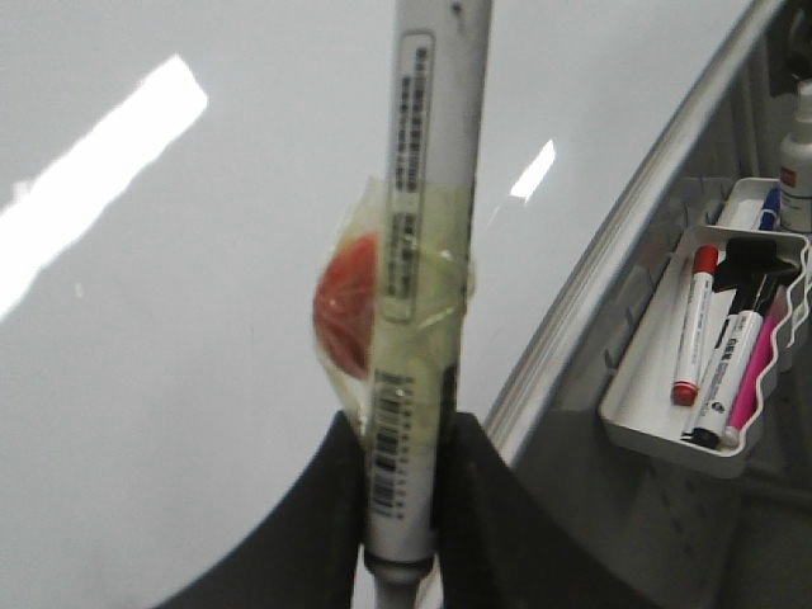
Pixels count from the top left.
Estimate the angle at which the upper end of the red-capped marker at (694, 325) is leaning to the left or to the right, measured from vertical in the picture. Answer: 9° right.
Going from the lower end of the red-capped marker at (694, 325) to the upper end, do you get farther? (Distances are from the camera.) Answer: Yes.
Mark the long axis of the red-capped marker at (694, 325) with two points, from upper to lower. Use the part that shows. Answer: (707, 245) and (682, 405)
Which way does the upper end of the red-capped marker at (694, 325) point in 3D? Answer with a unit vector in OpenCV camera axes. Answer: x=0.39, y=-0.71, z=0.58
